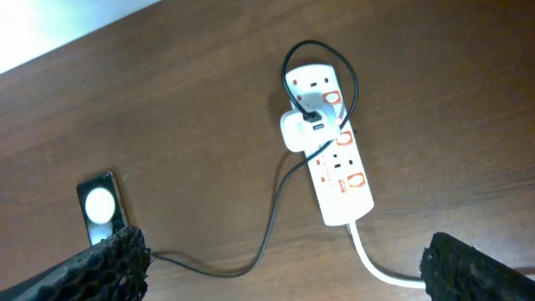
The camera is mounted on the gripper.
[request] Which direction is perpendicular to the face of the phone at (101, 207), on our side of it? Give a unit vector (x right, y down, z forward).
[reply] (-0.29, -0.03, -0.96)
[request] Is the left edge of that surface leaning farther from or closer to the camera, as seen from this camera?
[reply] farther
